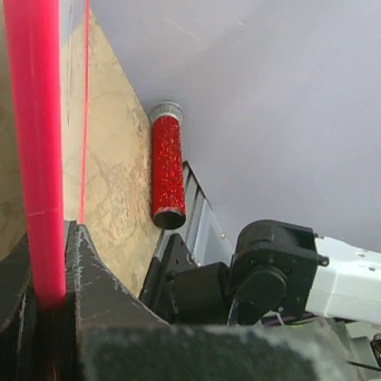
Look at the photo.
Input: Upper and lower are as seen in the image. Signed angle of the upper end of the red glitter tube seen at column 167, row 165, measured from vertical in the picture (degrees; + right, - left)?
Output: -1
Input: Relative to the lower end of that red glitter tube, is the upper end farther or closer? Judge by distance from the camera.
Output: Farther.
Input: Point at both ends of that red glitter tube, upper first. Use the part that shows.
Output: column 166, row 101 and column 167, row 228
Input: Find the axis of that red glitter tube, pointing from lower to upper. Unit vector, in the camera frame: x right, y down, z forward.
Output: (-0.04, -0.73, 0.69)
